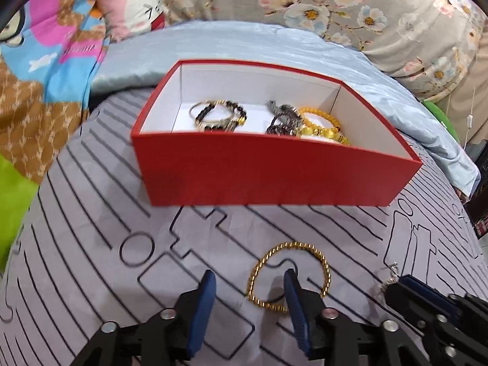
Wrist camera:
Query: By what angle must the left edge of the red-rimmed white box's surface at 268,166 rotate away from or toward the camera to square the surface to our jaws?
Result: Turn it away from the camera by 6°.
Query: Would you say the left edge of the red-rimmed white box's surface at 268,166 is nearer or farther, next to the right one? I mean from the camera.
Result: Nearer.
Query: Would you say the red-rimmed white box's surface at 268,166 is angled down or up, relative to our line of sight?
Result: Down.
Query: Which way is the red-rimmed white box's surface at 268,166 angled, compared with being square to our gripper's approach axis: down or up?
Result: Down.
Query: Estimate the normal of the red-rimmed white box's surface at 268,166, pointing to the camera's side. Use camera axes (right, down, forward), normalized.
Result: x=0.09, y=0.75, z=-0.65
